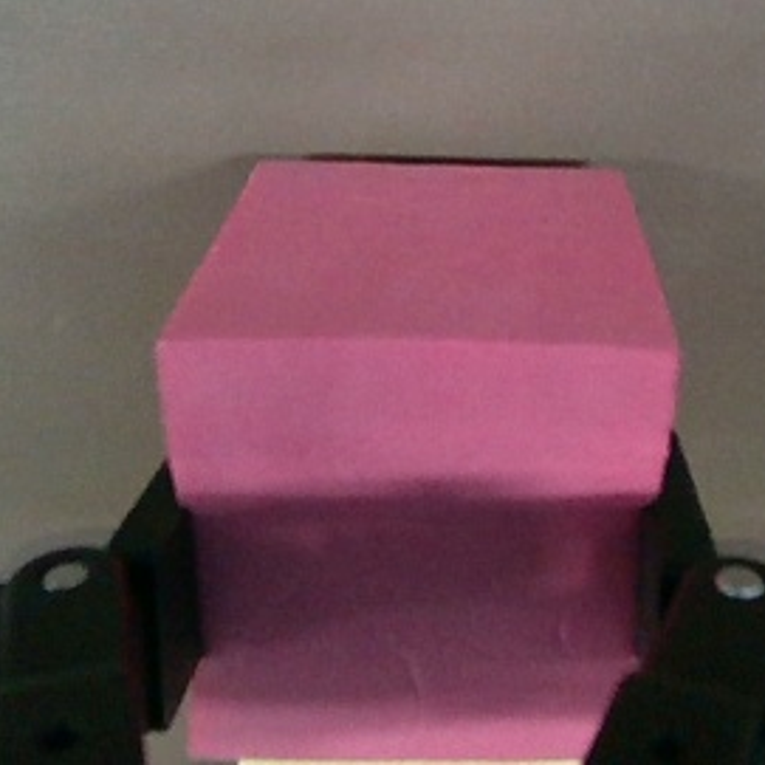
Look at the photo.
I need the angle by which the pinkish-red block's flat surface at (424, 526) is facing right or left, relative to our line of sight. 2 deg left
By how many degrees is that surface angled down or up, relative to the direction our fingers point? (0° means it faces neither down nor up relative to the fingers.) 11 deg down
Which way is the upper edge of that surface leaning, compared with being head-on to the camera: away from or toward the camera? toward
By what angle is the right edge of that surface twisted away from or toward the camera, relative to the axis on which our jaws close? 2 deg away
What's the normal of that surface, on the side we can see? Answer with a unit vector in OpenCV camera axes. x=-0.06, y=0.51, z=-0.86
